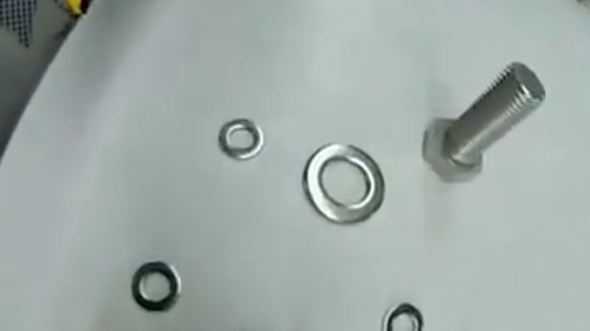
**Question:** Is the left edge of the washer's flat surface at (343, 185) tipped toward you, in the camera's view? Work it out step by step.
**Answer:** Normal (right, down, forward): (0.18, -0.43, -0.89)
Result: Yes

